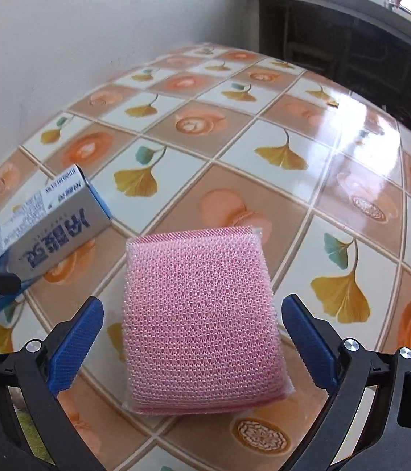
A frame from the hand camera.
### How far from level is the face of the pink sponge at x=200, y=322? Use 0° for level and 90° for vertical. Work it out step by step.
Normal (right, down, forward): x=-0.04, y=-0.52, z=-0.85
Up: x=-0.08, y=-0.48, z=-0.87
Result: 4°

